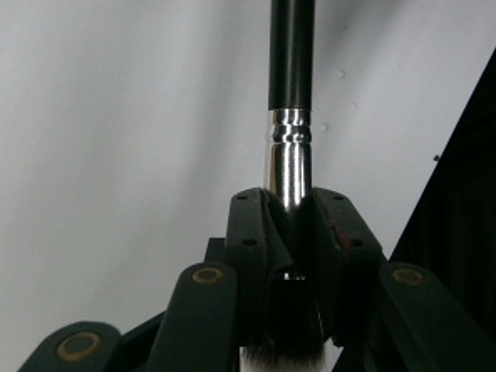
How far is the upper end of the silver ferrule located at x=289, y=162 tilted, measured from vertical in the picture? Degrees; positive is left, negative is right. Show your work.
Ends: upper x=287, y=109; lower x=292, y=213
Result: 3

